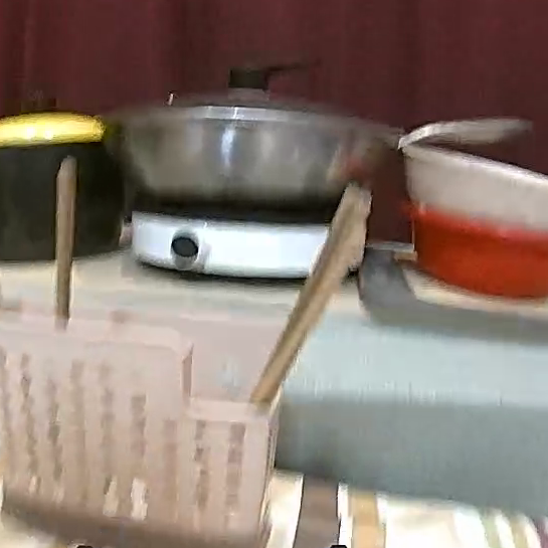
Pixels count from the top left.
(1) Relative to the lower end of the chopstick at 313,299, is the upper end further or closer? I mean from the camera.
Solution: closer
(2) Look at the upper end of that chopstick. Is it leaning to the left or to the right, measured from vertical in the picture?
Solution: right
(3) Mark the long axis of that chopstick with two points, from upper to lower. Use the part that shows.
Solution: 368,191 and 257,406
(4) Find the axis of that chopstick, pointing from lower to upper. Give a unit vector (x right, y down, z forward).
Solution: (0.34, -0.76, -0.55)
